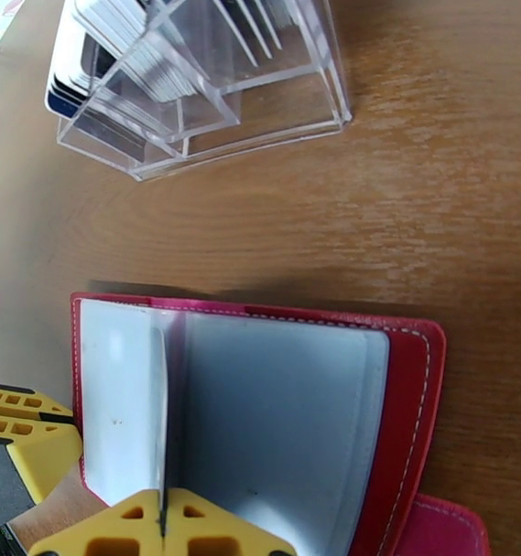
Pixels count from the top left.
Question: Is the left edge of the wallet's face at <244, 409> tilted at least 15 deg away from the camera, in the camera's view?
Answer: Yes.

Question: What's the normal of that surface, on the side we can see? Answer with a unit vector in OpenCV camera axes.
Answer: (-0.58, -0.03, -0.82)

